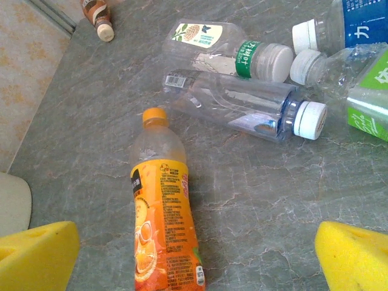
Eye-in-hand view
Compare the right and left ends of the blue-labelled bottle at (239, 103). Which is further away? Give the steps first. Ends: right (323, 125); left (162, 84)
Axis, left to right (right, down, forward): (0.80, 0.32, -0.51)
Result: The left end.
